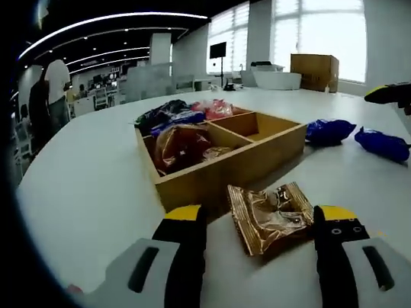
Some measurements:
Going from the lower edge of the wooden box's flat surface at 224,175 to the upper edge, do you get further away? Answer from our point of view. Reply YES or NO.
NO
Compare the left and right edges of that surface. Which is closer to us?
The left edge
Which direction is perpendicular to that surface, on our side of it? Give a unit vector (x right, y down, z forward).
[0.49, 0.35, -0.80]
